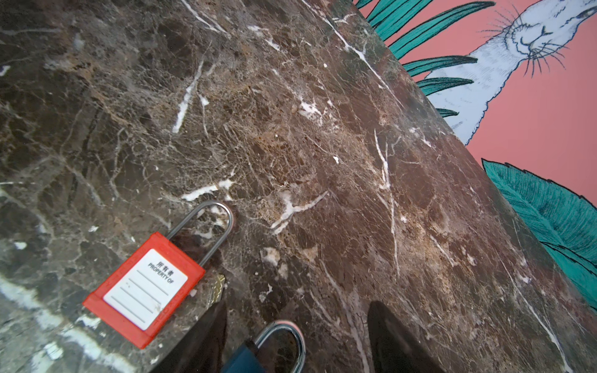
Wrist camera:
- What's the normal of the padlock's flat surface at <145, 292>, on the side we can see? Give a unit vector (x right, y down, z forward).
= [0.39, -0.38, -0.83]
